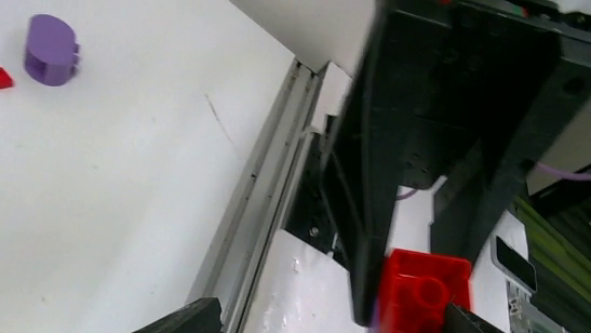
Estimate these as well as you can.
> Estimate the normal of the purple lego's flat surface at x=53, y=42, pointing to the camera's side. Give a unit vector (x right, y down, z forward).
x=0.52, y=-0.51, z=-0.69
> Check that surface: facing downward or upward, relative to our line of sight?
Up
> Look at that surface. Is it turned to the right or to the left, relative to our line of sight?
Right
